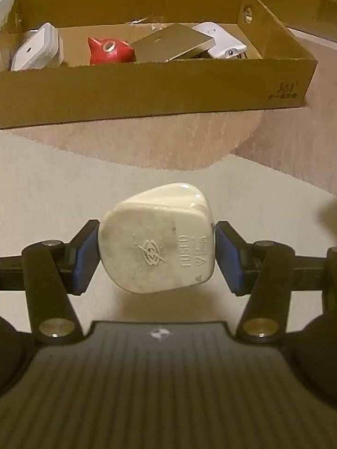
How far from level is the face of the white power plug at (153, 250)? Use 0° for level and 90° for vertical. 54°.
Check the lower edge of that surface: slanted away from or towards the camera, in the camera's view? Away.
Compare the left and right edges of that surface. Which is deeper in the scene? Left.
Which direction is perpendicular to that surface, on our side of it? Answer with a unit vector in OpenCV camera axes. (-0.12, 0.36, -0.93)
